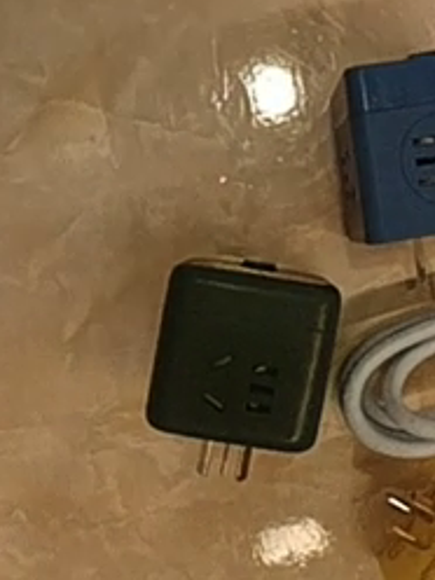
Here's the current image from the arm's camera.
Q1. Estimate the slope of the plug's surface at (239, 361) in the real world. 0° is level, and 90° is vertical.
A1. 1°.

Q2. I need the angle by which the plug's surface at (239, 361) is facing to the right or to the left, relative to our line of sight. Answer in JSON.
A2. {"direction": "left", "degrees": 2}

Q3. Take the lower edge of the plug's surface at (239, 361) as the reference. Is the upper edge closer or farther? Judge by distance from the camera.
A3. Closer.

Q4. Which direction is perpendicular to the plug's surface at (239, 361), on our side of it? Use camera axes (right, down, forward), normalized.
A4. [-0.06, 0.09, -0.99]

